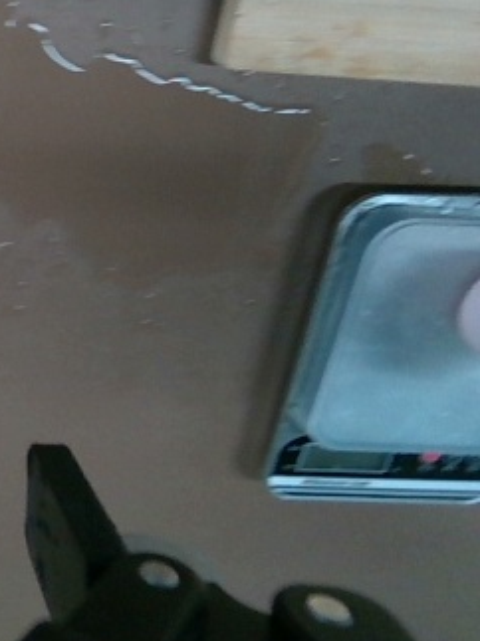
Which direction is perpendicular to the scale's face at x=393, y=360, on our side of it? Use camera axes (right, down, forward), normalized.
[0.37, 0.52, -0.77]

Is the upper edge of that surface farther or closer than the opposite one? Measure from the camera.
Closer

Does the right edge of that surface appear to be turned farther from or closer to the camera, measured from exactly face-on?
Farther

